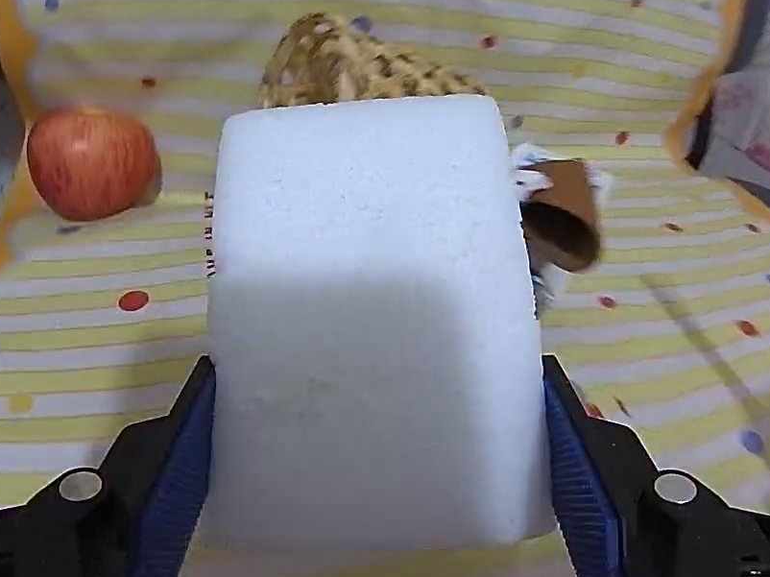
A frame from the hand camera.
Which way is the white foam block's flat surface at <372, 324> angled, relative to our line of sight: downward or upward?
Up
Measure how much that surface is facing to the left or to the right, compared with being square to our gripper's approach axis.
3 deg left
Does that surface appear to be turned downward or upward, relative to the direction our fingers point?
Up
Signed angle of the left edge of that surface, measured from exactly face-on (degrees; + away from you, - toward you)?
2
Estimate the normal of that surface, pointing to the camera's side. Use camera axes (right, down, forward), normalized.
x=-0.01, y=-0.36, z=-0.93
